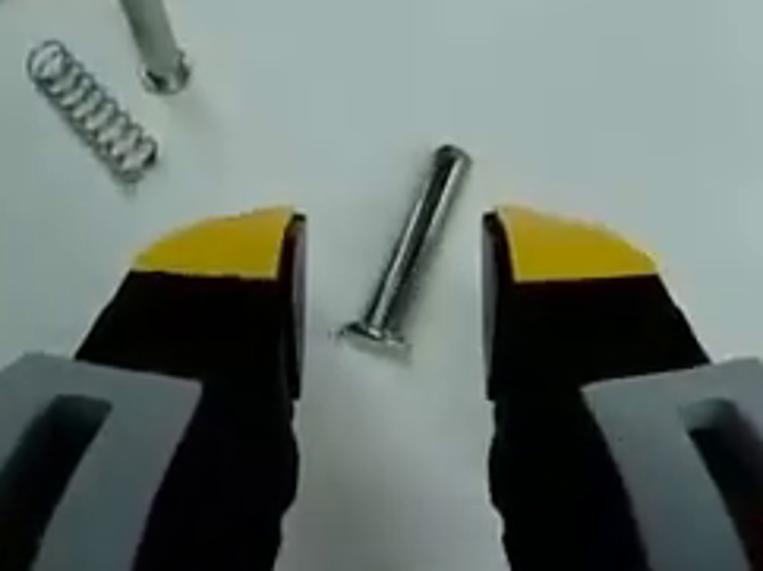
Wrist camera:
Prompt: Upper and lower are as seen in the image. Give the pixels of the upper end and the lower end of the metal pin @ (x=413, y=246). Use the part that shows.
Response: (x=454, y=147) and (x=369, y=344)

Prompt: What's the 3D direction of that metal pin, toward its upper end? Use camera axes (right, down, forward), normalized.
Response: x=0.38, y=-0.89, z=0.25

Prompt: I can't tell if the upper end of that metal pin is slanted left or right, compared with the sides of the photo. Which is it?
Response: right

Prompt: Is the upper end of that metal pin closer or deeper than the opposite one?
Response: deeper

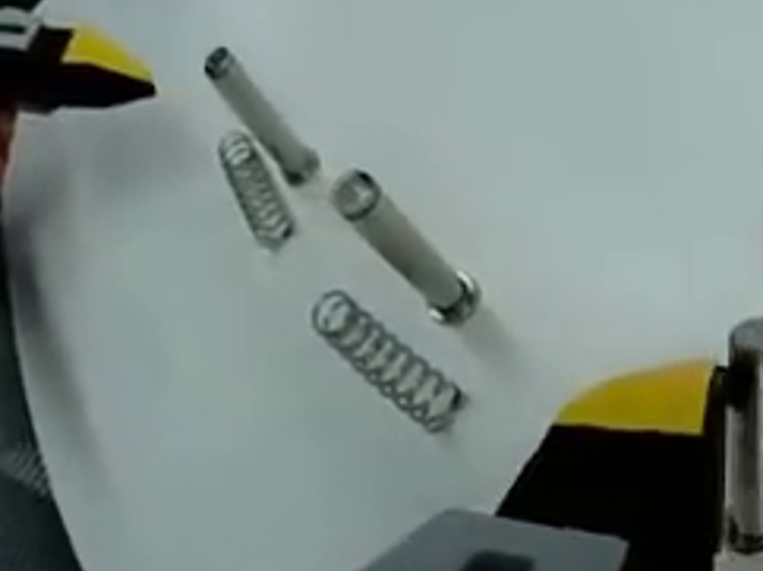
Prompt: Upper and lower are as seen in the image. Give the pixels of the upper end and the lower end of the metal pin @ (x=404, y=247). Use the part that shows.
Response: (x=341, y=178) and (x=471, y=313)

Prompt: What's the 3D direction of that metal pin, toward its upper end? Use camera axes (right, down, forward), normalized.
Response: x=-0.49, y=-0.41, z=-0.77

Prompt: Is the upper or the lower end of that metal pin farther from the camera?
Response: lower

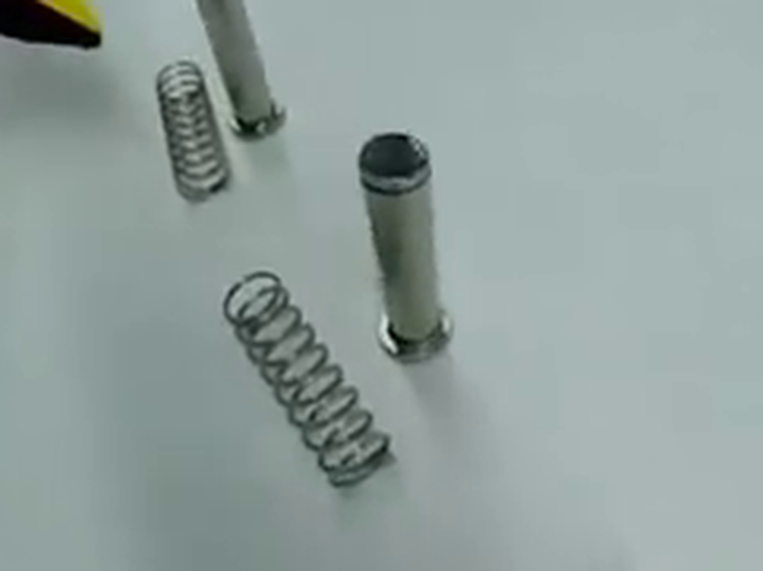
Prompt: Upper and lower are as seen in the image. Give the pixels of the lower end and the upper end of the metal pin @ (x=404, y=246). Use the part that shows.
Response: (x=415, y=361) and (x=392, y=132)

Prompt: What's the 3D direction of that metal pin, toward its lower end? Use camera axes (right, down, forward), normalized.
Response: x=0.09, y=0.55, z=0.83

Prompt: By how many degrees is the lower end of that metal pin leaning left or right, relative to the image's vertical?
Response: right by 6°

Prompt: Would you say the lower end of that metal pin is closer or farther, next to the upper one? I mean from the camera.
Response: farther

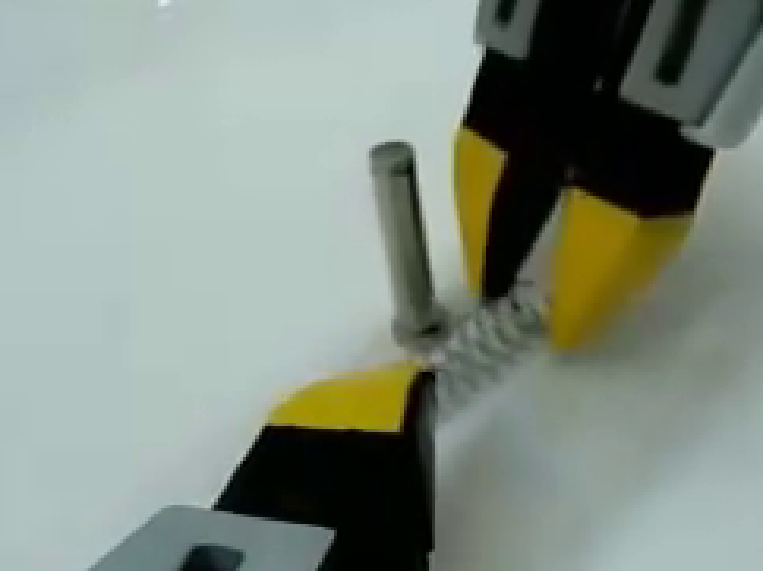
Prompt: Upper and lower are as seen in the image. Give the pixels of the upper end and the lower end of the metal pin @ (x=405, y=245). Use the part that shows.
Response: (x=390, y=142) and (x=424, y=347)

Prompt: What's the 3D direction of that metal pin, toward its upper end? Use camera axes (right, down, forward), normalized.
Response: x=-0.14, y=-0.73, z=-0.67

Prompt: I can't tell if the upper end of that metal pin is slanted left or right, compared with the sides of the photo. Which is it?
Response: left

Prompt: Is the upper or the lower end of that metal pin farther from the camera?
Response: lower

